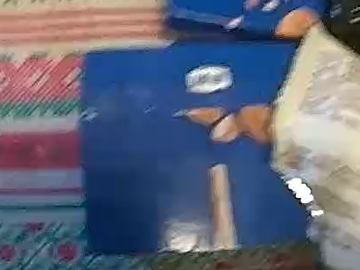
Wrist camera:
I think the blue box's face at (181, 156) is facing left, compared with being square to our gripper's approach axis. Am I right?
nope
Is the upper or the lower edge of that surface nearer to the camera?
the lower edge
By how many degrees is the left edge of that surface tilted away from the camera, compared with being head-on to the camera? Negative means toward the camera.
-7
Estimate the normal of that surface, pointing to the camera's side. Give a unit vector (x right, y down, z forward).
x=0.11, y=-0.18, z=-0.98
